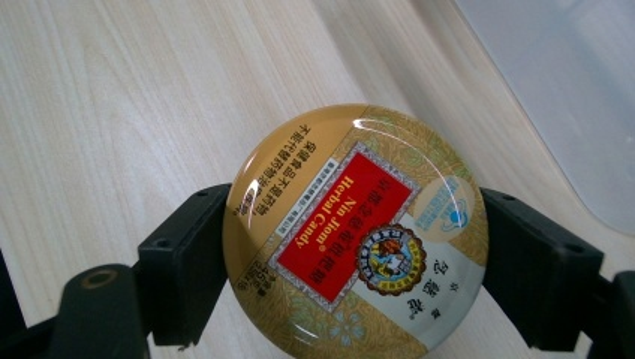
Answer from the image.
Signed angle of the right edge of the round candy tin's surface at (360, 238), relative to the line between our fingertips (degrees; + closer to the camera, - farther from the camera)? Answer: 1
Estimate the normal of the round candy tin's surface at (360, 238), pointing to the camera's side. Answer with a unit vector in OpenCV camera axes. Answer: x=0.00, y=-0.13, z=-0.99
